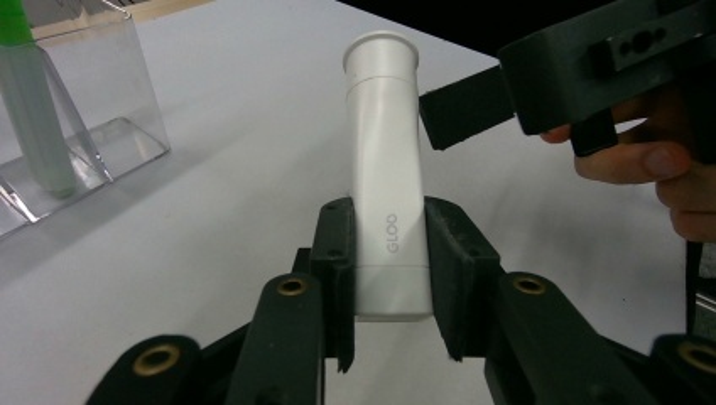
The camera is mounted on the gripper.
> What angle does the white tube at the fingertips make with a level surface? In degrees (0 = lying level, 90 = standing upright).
23 deg.
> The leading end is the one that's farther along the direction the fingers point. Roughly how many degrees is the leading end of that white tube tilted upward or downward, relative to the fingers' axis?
Up by 52 deg.
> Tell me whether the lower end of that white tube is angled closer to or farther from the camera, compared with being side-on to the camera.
Closer.
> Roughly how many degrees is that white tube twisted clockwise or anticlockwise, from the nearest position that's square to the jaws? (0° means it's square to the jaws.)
Anticlockwise by 1 deg.
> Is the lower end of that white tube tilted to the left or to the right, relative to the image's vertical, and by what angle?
Right by 3 deg.
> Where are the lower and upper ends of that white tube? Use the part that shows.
(392,320) and (379,31)
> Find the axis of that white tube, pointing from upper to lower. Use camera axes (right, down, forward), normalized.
x=0.02, y=0.93, z=-0.35
